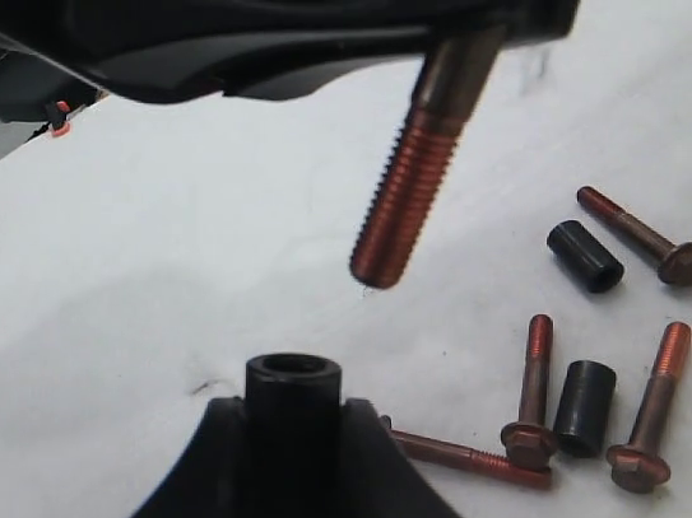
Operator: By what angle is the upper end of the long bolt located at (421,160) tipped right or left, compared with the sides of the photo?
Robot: Right by 21 degrees.
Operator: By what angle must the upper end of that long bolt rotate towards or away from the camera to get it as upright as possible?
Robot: Turn it towards the camera by 19 degrees.
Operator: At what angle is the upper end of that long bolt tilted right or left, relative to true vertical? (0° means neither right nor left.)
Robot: Right by 35 degrees.
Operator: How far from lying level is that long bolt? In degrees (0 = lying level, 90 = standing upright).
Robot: 52 degrees.
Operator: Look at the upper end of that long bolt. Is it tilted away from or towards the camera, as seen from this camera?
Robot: Towards.
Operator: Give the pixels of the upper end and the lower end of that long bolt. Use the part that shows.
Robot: (475,17) and (373,288)
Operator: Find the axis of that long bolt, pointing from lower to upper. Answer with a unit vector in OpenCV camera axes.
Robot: x=0.28, y=-0.85, z=-0.45
